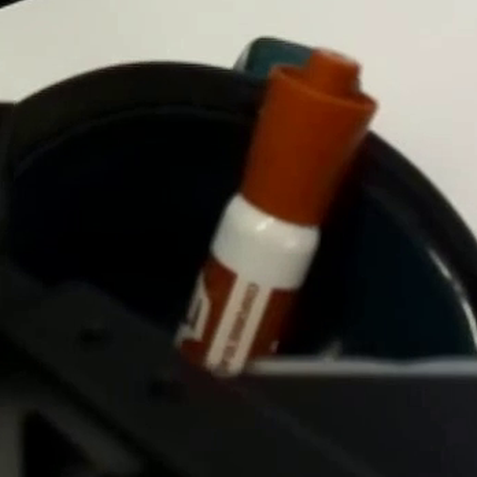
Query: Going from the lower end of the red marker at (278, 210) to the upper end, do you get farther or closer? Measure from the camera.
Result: Closer
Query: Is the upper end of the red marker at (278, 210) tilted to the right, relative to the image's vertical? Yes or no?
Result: Yes
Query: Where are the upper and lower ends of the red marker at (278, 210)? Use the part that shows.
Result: (341, 55) and (213, 371)
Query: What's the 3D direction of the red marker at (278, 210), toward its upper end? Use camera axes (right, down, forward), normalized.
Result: (0.37, -0.88, -0.31)
